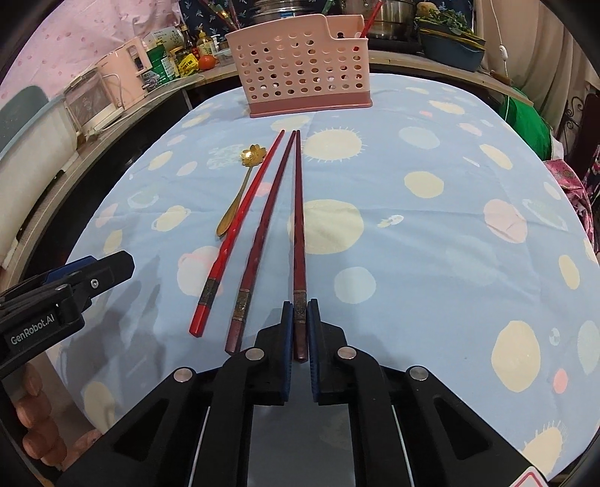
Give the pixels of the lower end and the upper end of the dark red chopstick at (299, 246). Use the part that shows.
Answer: (300, 362) and (298, 130)
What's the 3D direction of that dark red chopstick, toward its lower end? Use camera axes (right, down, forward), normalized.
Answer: (0.01, 0.79, -0.61)
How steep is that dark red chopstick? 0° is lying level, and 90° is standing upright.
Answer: 1°.
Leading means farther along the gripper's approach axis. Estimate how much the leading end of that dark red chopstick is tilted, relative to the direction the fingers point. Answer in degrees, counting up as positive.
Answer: 39
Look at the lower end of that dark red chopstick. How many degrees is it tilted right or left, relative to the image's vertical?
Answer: 1° right.
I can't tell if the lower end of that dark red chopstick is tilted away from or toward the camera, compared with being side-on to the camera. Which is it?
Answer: Toward.
